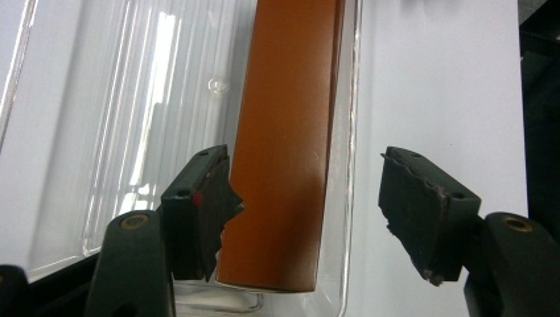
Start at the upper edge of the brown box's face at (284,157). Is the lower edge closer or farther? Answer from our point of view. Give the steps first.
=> Normal (right, down, forward): [0.03, -0.16, -0.99]
Result: Closer.
